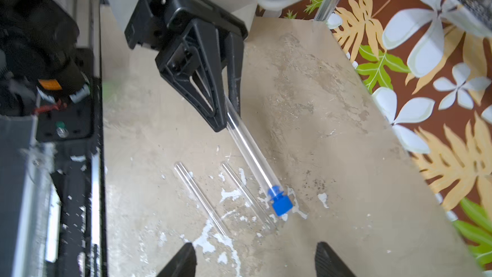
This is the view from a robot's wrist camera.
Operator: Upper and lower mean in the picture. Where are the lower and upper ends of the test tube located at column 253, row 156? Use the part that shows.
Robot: column 287, row 213 and column 221, row 100
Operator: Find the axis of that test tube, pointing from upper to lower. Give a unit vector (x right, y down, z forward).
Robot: (0.50, 0.80, -0.32)
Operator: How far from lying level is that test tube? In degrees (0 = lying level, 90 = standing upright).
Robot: 0 degrees.
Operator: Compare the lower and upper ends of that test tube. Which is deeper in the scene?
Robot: The upper end.
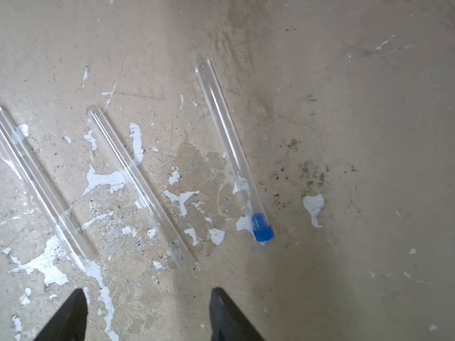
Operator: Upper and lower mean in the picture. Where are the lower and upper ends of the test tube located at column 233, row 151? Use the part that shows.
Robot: column 268, row 244 and column 200, row 61
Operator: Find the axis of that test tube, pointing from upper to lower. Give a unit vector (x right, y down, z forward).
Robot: (0.35, 0.93, 0.08)
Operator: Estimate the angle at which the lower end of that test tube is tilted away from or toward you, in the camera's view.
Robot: Away from me by 1 degree.
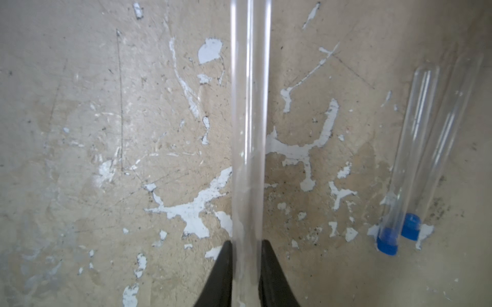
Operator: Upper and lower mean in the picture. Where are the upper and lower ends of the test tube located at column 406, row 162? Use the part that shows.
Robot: column 432, row 62 and column 382, row 252
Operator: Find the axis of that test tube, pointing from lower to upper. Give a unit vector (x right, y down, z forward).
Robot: (0.09, -0.98, -0.20)
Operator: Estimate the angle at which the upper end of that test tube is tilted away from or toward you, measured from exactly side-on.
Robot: Toward me by 8 degrees.
